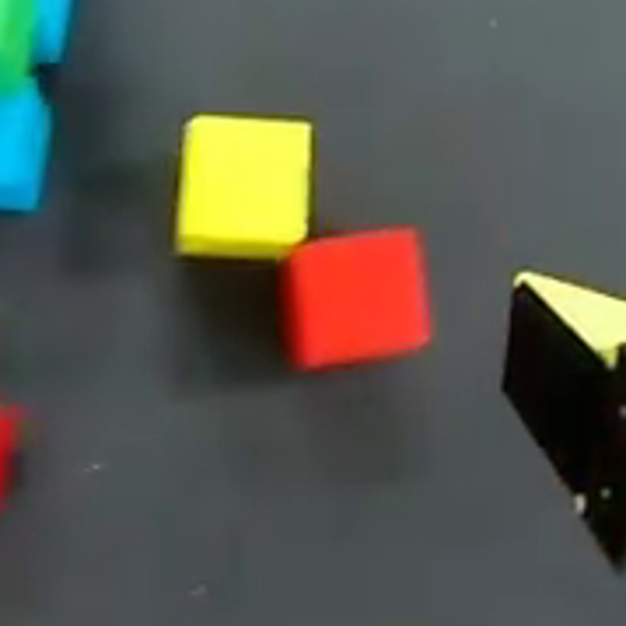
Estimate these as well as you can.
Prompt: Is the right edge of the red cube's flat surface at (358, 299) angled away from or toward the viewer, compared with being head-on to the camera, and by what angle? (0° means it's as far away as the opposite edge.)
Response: 12 deg away from the viewer.

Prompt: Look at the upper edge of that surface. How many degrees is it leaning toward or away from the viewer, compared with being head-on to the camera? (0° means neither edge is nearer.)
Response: 7 deg away from the viewer.

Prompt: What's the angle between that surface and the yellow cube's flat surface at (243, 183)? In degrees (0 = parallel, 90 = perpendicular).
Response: 1 deg.

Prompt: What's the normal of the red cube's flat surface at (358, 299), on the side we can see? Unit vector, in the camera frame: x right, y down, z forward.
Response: (0.16, -0.10, -0.98)

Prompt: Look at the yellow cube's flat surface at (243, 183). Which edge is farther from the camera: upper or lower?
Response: The upper edge.

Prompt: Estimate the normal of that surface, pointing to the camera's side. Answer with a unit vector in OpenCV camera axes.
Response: (0.15, -0.08, -0.99)

